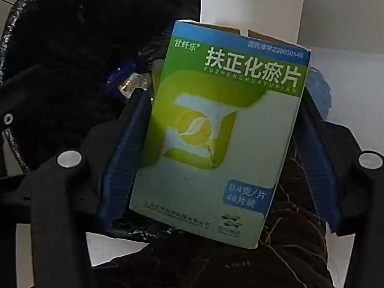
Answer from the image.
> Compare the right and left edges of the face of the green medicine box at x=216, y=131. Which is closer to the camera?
right
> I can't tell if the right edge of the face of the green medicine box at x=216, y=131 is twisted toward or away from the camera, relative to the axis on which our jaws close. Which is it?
toward
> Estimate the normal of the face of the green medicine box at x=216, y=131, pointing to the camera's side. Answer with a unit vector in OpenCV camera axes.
[-0.28, 0.16, -0.95]
